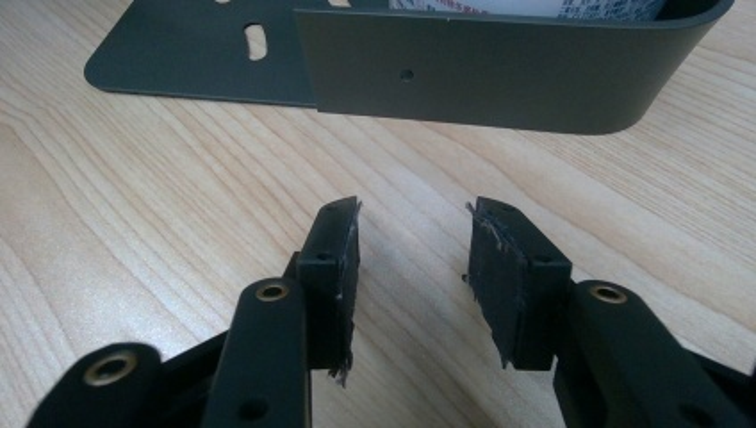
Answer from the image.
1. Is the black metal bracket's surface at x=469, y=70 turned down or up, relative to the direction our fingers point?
down
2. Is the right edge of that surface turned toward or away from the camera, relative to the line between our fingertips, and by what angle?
7° toward
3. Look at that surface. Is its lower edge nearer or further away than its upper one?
further away
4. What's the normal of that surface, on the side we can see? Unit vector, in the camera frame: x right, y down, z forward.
[-0.12, 0.87, -0.49]
